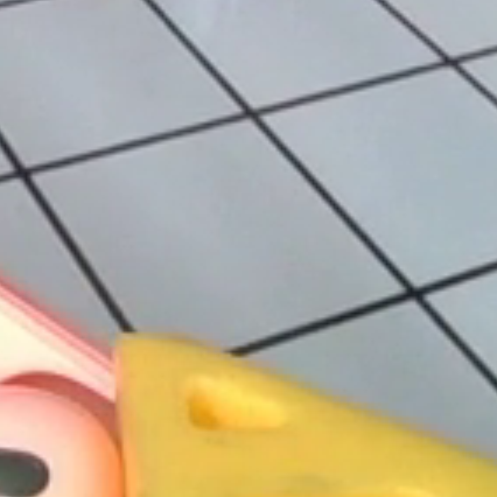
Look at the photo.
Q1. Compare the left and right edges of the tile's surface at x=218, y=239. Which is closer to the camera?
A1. The left edge

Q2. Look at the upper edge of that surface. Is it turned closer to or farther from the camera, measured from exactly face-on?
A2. Farther from the camera

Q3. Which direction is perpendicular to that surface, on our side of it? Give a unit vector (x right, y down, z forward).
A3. x=0.18, y=-0.71, z=-0.68

